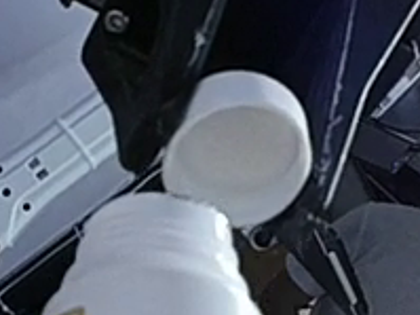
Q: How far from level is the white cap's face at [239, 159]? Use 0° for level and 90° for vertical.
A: 72°
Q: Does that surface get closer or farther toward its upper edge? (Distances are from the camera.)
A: closer
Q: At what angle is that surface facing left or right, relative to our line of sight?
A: right by 6°
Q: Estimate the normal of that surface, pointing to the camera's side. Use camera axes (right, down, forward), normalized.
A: (0.05, 0.52, -0.85)
